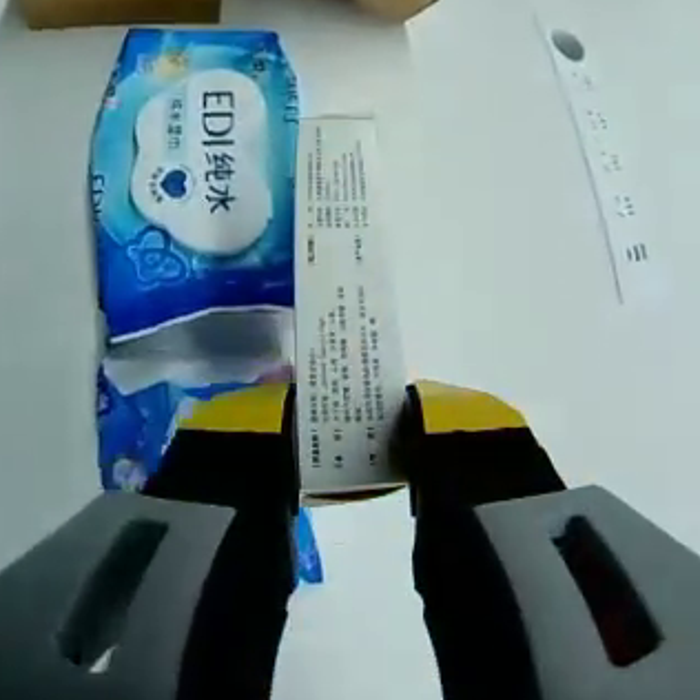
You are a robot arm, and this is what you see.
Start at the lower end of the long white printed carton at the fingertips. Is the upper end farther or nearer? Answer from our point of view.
farther
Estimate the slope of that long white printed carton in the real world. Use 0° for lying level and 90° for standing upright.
11 degrees
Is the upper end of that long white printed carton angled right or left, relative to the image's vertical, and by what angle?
left by 3 degrees
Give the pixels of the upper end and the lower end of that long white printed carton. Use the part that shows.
[337, 117] and [354, 501]
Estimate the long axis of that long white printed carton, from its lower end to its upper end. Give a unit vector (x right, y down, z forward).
[-0.05, -0.97, 0.25]
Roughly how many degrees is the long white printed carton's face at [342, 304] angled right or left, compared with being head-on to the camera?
right by 2 degrees
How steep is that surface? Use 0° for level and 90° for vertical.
15 degrees
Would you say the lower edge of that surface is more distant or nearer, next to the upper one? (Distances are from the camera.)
nearer
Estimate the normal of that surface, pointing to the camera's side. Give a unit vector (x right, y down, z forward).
[0.05, -0.25, -0.97]
